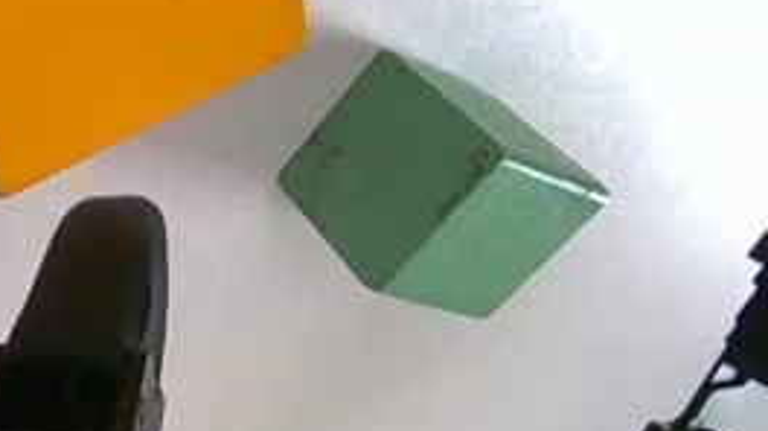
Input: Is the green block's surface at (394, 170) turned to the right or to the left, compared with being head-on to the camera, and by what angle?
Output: 34° left
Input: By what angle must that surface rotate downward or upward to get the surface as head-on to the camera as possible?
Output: Turn it 13° down
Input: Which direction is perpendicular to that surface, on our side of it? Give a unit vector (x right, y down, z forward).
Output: [-0.55, -0.16, -0.82]
